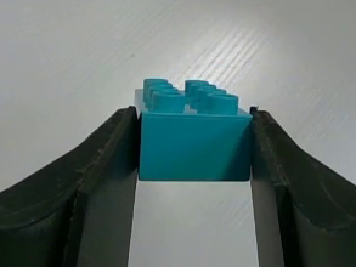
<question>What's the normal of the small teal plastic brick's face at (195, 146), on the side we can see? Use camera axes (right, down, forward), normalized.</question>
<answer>[0.07, 0.26, -0.96]</answer>
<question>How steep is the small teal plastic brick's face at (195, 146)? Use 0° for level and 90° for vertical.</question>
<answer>24°</answer>
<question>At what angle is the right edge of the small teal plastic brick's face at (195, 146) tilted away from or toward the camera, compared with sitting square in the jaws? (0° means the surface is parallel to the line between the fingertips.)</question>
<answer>away by 8°</answer>
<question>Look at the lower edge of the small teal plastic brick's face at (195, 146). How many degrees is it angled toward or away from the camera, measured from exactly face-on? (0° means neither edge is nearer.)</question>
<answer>away by 16°</answer>
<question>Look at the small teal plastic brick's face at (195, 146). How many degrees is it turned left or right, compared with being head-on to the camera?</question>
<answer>right by 6°</answer>
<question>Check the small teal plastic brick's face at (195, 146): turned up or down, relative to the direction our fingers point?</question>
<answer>up</answer>
